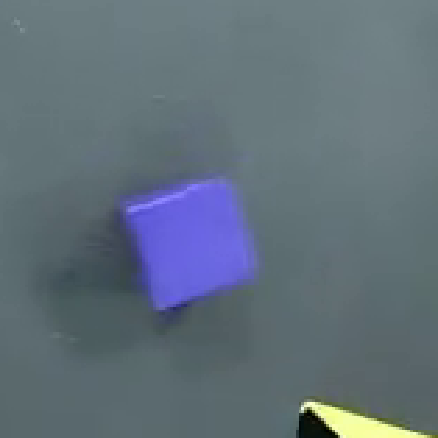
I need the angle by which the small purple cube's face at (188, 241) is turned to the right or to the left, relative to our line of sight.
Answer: 9° to the right
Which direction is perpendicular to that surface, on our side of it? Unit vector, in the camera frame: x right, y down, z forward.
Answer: [0.21, 0.05, -0.98]
